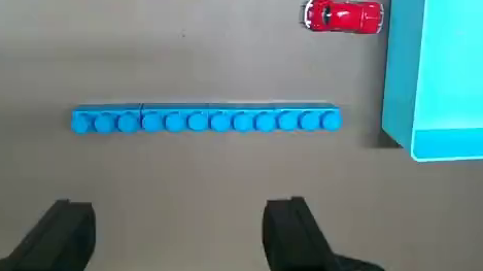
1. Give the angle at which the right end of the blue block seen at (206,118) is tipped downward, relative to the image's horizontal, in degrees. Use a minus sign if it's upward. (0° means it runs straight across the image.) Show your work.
Ends: right (341,117); left (71,119)
Result: 0
